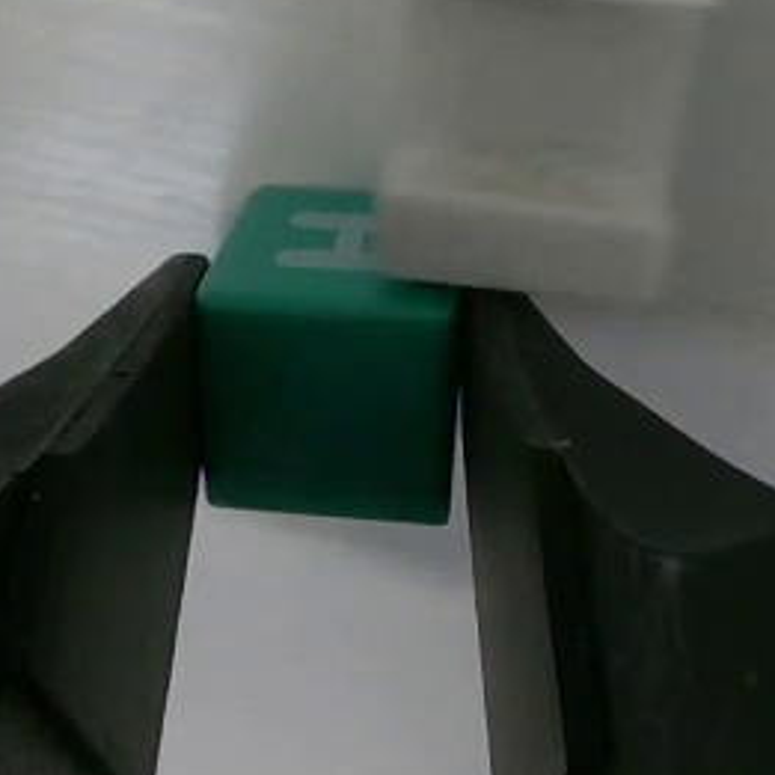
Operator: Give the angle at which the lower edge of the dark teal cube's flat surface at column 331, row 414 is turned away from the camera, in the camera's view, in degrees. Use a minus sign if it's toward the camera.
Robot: 33
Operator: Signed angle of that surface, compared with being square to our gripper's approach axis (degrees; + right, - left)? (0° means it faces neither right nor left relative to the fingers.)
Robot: -5
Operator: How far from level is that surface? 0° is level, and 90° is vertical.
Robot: 3°
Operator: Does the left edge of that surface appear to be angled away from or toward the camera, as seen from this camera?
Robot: Away
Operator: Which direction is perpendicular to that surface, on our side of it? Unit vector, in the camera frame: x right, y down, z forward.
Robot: [-0.08, 0.52, -0.85]
